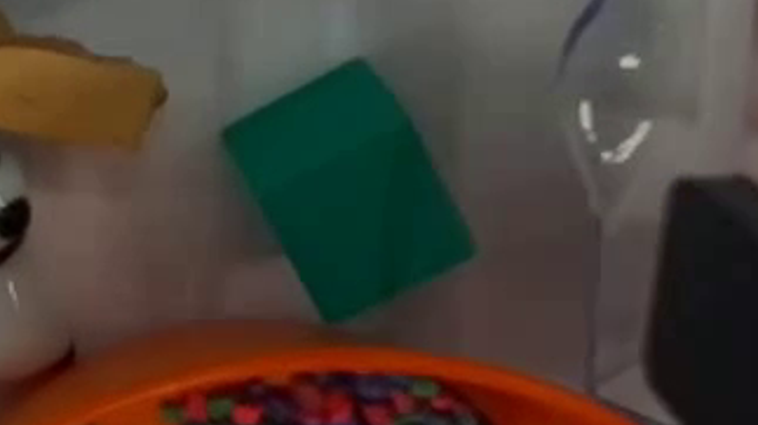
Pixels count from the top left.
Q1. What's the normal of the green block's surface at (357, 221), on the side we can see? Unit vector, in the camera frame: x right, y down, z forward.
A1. (0.24, 0.46, -0.85)

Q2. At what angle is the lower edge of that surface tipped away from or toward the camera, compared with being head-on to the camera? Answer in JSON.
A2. {"direction": "away", "degrees": 29}

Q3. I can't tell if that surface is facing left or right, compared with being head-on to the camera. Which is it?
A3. Right

